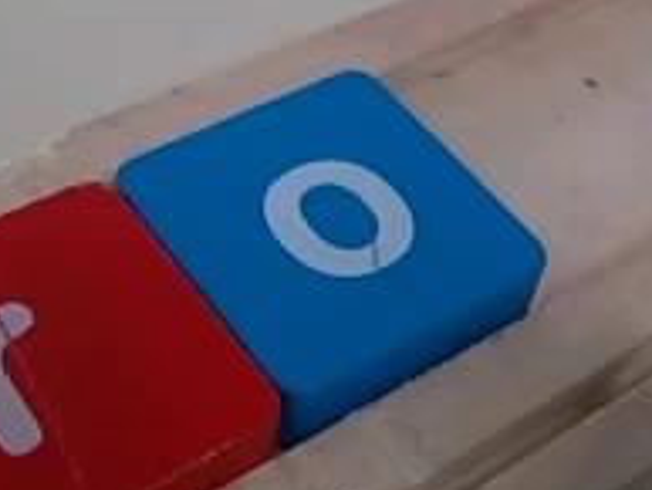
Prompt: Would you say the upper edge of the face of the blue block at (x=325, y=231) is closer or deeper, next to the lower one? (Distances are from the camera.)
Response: deeper

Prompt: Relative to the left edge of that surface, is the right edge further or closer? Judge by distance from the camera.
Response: further

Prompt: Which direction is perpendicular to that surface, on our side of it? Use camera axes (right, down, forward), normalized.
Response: (0.14, -0.62, -0.77)

